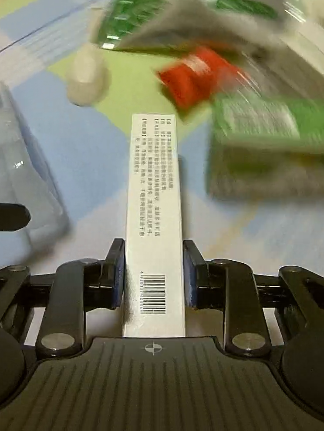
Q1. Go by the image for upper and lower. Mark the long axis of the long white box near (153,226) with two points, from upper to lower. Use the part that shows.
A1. (151,113) and (155,337)

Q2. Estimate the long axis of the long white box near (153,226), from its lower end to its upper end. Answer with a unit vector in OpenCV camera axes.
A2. (-0.03, -0.88, 0.48)

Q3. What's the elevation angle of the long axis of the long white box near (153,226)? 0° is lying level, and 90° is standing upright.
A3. 5 degrees

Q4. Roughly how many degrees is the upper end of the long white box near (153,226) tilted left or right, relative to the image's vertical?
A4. Left by 1 degree

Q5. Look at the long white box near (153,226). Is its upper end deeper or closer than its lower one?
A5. Deeper

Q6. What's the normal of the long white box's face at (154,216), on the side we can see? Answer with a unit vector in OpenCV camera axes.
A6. (0.00, -0.48, -0.88)

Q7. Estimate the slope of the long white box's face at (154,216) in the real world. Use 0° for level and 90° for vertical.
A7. 5 degrees

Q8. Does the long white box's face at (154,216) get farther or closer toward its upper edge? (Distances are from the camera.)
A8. Farther

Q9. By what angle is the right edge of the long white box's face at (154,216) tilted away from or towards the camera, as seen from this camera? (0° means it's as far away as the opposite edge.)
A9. Towards the camera by 1 degree

